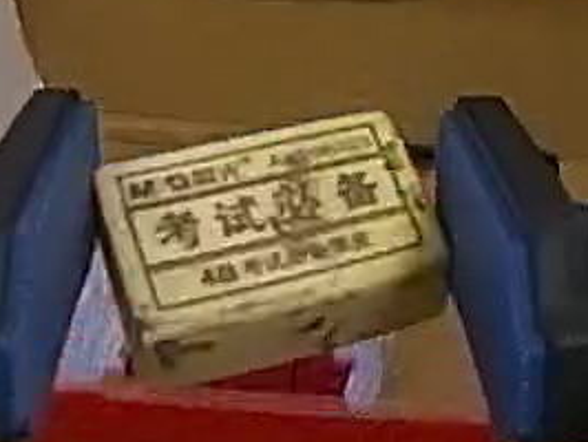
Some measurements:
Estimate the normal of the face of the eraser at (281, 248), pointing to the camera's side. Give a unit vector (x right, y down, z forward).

x=-0.01, y=-0.46, z=-0.89

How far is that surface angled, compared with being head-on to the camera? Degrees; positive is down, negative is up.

-27

